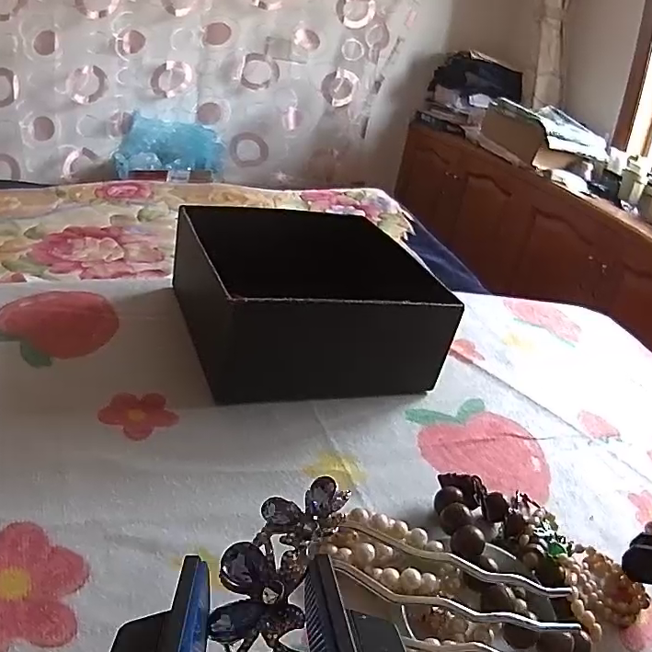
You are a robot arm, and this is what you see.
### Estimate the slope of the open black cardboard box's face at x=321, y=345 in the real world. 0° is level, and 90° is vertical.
90 deg

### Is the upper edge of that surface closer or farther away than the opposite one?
Closer

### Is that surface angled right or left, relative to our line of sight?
Right

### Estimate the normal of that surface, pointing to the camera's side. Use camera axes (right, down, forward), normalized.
x=0.37, y=0.52, z=-0.77

